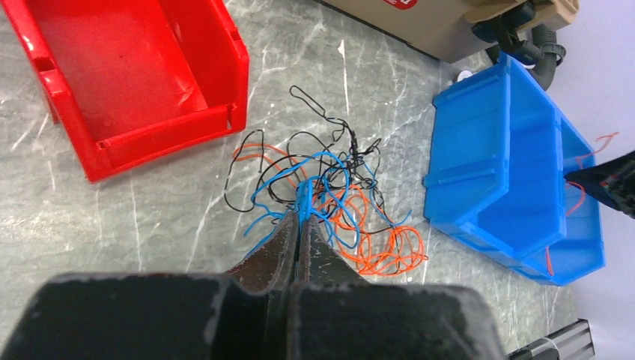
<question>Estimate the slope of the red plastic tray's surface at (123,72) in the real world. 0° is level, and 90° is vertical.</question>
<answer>0°</answer>
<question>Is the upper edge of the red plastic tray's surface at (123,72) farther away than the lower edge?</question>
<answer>yes</answer>
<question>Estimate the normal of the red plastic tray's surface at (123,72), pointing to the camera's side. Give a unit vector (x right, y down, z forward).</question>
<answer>[0.57, -0.18, -0.81]</answer>
